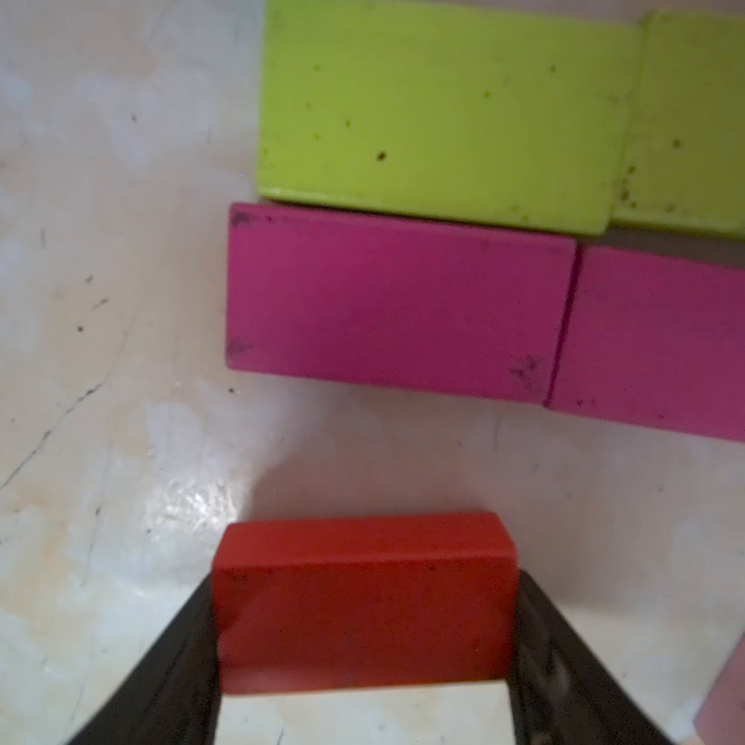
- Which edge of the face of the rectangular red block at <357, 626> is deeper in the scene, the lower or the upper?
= the lower edge
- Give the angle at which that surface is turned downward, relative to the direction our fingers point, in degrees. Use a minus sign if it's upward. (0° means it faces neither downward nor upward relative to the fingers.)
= -15
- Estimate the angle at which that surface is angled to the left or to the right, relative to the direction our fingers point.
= 3° to the right
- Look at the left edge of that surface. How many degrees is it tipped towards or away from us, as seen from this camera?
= 4° towards us
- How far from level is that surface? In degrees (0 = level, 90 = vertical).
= 5°
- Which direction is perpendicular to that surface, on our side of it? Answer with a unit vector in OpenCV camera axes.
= x=0.09, y=0.23, z=-0.97
